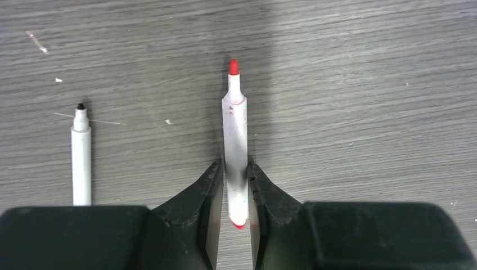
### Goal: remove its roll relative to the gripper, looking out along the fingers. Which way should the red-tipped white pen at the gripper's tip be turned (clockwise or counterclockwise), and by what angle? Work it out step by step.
Ends: upper column 233, row 59; lower column 238, row 228
Axis, lower to upper (right, down, forward): x=-0.02, y=-0.87, z=-0.49
Fingers: x=0.00, y=-0.76, z=0.65
Result: Turn it 1 degree clockwise

